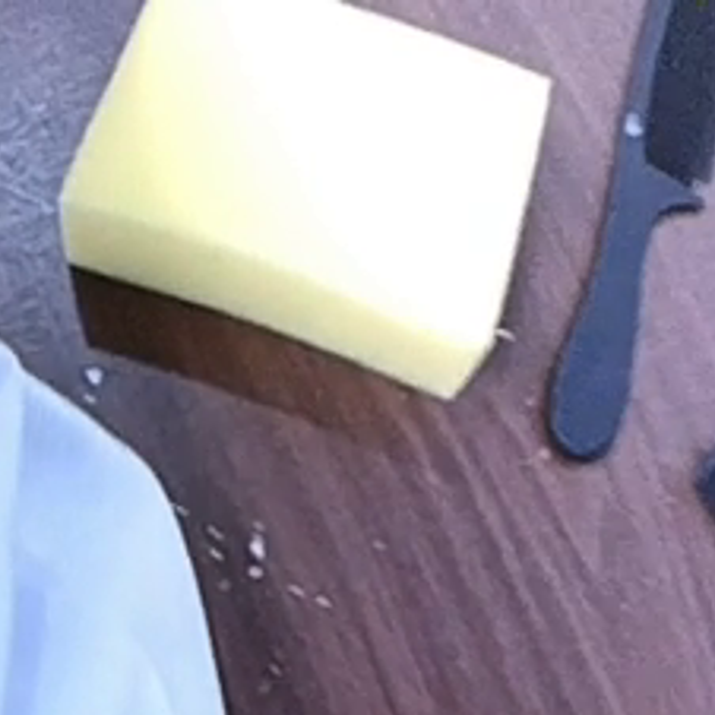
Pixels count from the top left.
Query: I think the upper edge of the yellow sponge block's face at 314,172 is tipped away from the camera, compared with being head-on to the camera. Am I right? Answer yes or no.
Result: yes
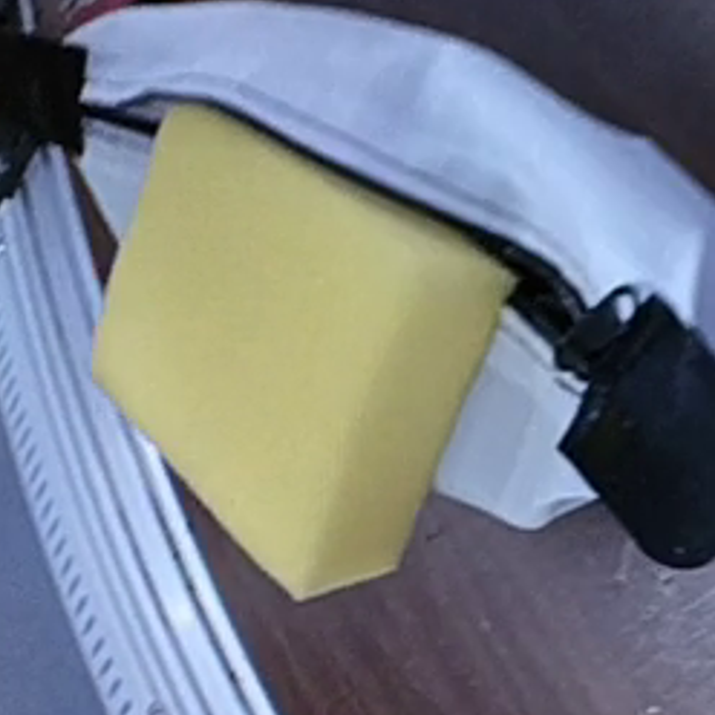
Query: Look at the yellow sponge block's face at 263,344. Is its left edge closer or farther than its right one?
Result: farther
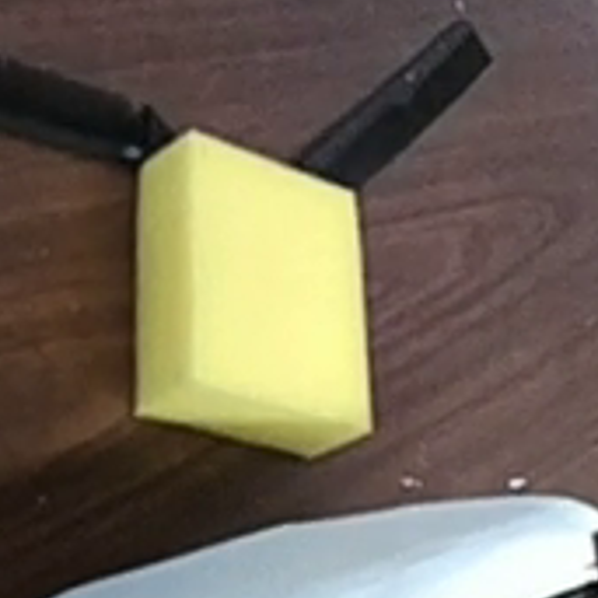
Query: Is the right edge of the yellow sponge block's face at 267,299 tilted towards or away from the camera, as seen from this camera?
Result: away
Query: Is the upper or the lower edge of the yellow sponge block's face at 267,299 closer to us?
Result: lower
